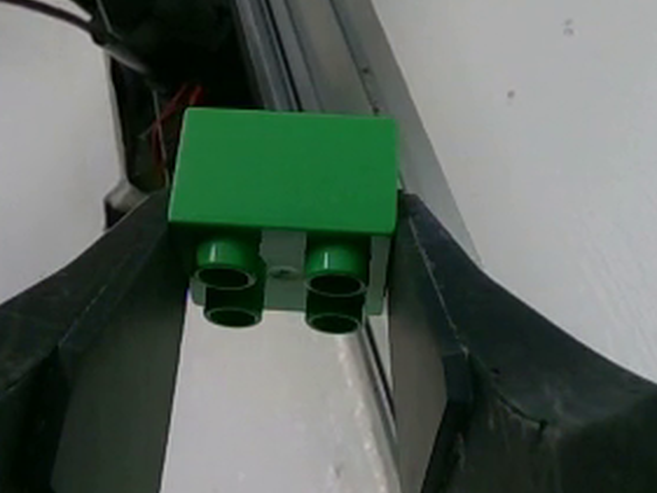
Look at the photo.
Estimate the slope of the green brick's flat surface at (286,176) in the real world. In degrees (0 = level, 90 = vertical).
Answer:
39 deg.
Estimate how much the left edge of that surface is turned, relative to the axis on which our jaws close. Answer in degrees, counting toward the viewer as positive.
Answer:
2
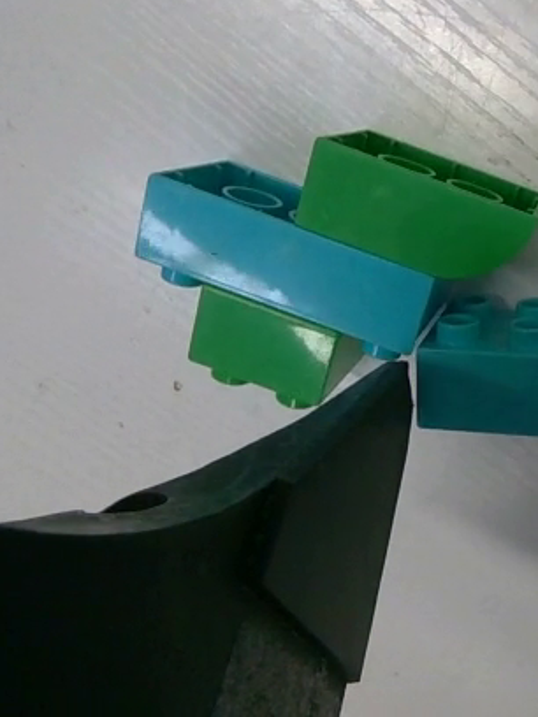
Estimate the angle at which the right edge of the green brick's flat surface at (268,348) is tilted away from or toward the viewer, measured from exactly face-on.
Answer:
27 deg toward the viewer.
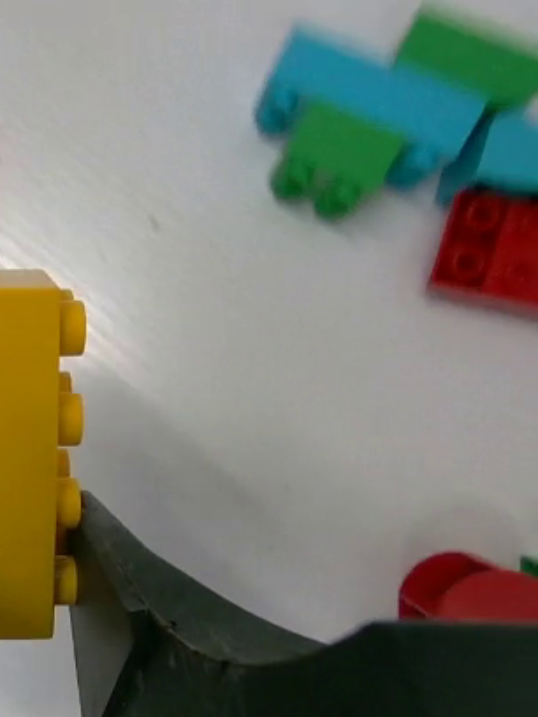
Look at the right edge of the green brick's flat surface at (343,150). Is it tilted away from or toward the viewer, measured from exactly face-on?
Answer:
Away from the viewer.
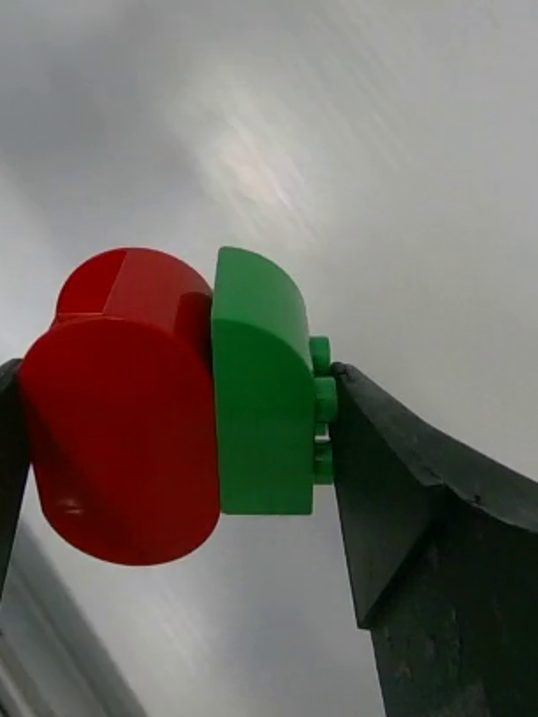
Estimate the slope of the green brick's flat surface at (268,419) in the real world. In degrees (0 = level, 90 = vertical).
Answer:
25 deg.
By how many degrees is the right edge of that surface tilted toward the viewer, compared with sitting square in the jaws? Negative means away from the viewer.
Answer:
2
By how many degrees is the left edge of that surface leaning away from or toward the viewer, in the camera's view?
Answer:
2 deg toward the viewer.
